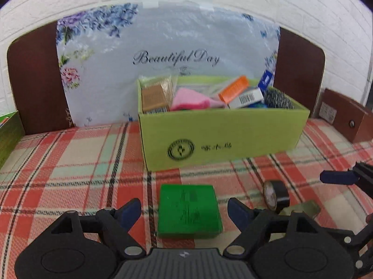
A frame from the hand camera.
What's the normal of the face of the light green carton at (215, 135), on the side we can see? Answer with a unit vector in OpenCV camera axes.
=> (0.25, 0.58, -0.78)
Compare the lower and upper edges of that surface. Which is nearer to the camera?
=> Upper.
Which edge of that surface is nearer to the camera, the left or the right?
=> Left.
